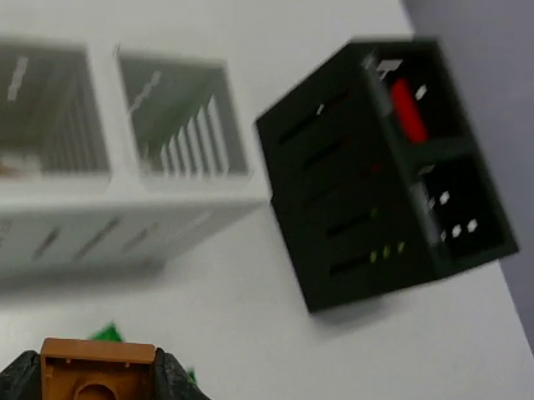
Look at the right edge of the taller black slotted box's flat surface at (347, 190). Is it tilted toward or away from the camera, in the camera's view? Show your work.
Normal (right, down, forward): (-0.70, 0.13, -0.70)
Result: Toward
